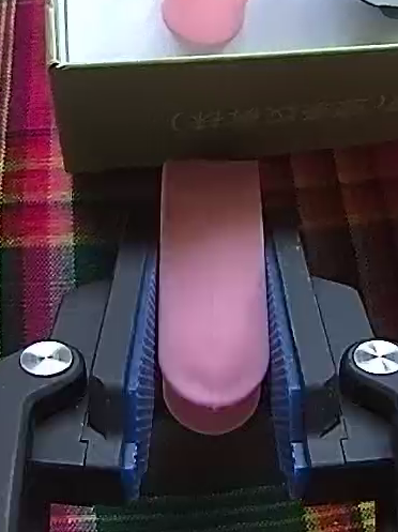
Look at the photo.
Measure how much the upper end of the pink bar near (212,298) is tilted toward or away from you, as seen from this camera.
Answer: 27 degrees away from me
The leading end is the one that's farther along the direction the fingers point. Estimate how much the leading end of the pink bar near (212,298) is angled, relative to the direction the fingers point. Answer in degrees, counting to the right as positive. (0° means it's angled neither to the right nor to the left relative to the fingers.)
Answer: 0
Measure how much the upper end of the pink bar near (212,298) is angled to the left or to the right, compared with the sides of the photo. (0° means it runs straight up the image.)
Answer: 1 degree to the left
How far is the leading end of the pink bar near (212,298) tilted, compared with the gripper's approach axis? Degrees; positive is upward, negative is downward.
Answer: 28
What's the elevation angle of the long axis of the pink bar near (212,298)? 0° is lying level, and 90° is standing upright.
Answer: 8 degrees
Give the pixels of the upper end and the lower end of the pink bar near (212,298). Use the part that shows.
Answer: (210,161) and (214,435)
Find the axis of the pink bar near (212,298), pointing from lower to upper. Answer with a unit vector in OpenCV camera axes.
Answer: [0.00, -0.88, 0.48]
